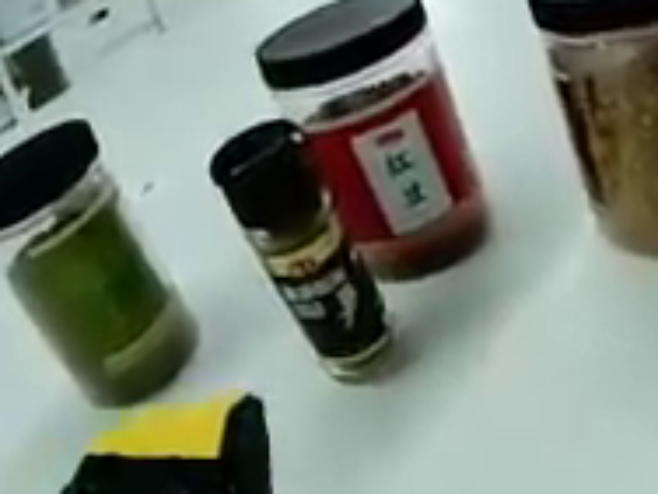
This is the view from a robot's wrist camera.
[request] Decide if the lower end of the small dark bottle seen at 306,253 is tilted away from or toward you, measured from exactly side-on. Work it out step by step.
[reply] Ends: lower 376,370; upper 245,131
Axis, upper to lower (right, down, forward): x=0.42, y=0.79, z=0.44
Result: away from me
